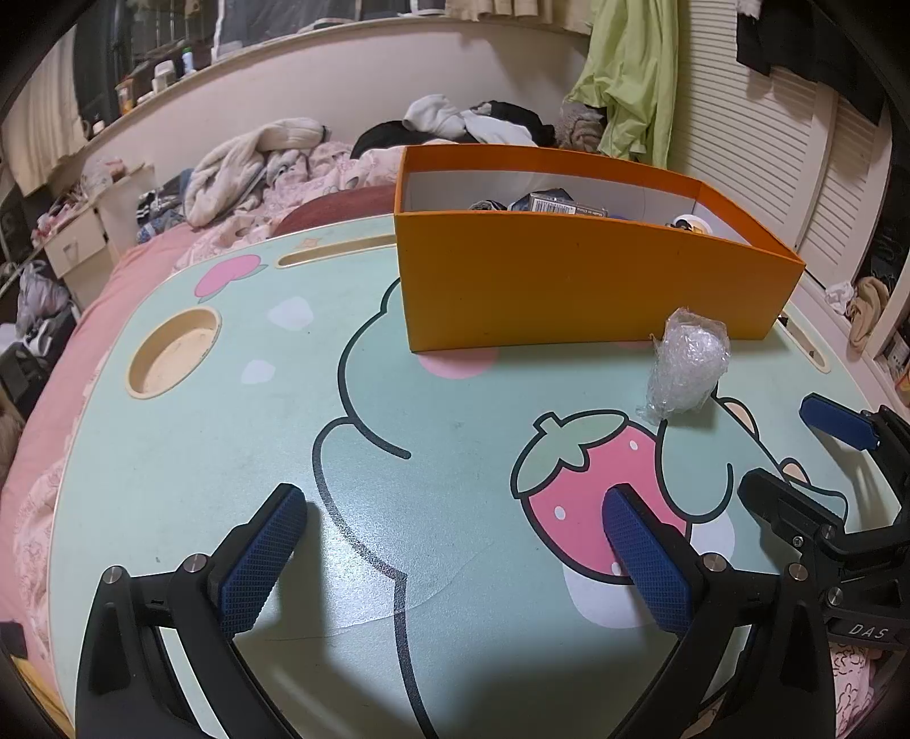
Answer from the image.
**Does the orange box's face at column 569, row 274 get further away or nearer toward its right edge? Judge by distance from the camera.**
further away

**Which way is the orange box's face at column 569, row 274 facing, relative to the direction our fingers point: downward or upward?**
down

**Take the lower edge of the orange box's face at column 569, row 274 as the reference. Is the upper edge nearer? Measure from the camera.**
yes

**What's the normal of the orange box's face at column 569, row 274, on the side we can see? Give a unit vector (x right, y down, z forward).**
(0.12, 0.73, -0.67)

